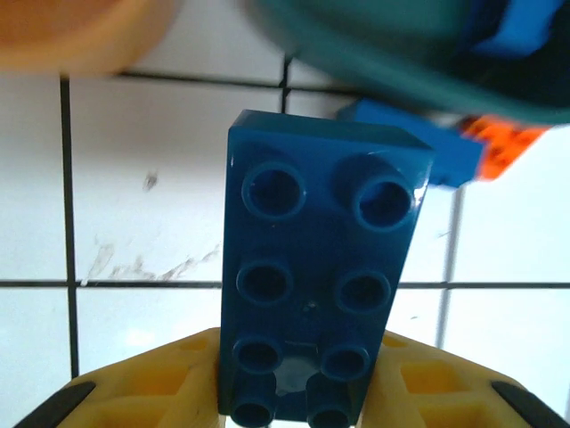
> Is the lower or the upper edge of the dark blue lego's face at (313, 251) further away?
Lower
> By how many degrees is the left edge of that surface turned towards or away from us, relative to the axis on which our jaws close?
Away by 4 degrees
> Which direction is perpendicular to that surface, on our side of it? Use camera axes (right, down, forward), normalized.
x=-0.08, y=0.35, z=-0.93
